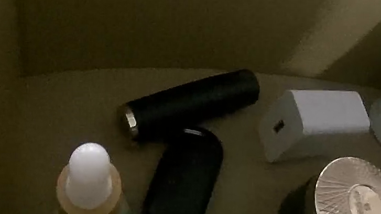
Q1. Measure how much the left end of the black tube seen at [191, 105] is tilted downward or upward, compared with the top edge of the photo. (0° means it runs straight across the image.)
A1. Downward by 19°.

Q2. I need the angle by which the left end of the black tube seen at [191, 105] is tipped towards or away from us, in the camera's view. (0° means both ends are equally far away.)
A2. Towards us by 24°.

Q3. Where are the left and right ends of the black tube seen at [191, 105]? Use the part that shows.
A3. [124, 130] and [259, 84]

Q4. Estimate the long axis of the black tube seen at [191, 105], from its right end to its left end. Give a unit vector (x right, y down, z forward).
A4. x=-0.88, y=0.28, z=-0.39

